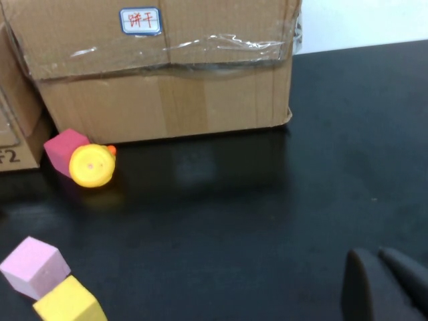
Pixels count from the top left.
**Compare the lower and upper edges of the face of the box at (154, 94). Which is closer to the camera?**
the upper edge

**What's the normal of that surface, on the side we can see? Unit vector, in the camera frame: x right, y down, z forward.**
[0.06, 0.72, -0.69]

